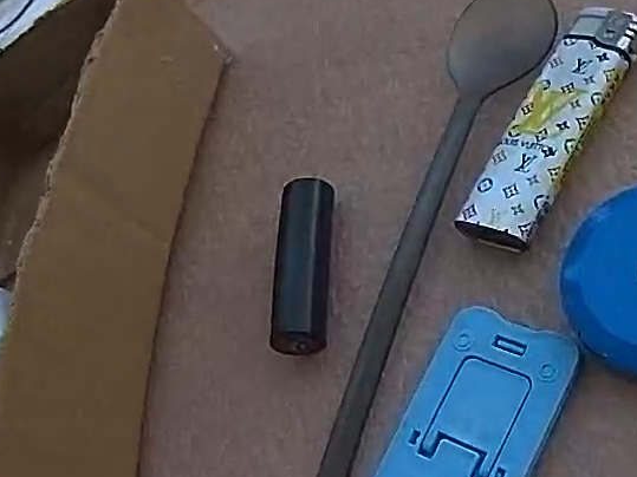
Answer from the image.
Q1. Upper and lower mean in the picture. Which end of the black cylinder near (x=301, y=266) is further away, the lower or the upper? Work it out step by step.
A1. Ends: lower (x=298, y=354); upper (x=309, y=178)
Axis, upper to lower (right, down, forward): [-0.04, 0.86, -0.51]
Result: the upper end

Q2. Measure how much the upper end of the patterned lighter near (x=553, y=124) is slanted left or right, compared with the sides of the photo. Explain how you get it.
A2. Ends: upper (x=622, y=6); lower (x=488, y=245)
Result: 29 degrees right

